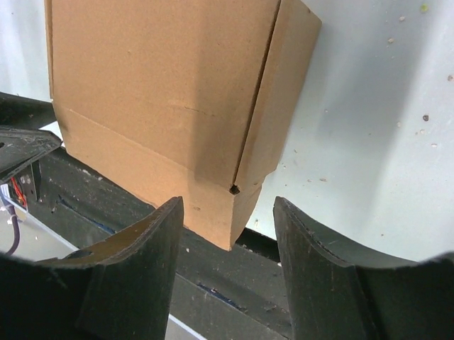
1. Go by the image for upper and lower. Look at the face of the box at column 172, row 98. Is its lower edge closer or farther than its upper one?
Farther.
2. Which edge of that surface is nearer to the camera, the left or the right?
The right edge.
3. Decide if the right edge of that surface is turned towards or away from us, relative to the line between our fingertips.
Towards us.
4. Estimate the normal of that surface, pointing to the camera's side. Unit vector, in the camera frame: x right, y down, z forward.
[-0.54, 0.29, -0.79]
